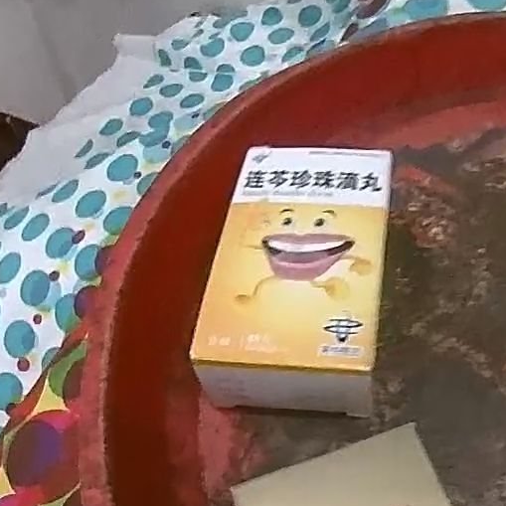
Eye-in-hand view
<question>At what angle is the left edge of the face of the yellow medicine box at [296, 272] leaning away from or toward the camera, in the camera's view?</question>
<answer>8 degrees away</answer>
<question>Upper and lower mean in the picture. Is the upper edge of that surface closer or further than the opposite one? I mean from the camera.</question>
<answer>further</answer>
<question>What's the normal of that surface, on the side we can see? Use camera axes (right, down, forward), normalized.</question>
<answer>(-0.17, -0.62, -0.77)</answer>
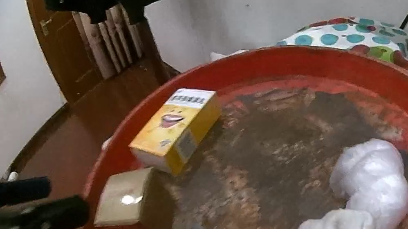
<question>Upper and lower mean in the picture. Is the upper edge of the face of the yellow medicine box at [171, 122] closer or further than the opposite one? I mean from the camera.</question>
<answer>further</answer>
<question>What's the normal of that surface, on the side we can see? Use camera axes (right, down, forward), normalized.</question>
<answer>(-0.30, -0.75, -0.59)</answer>
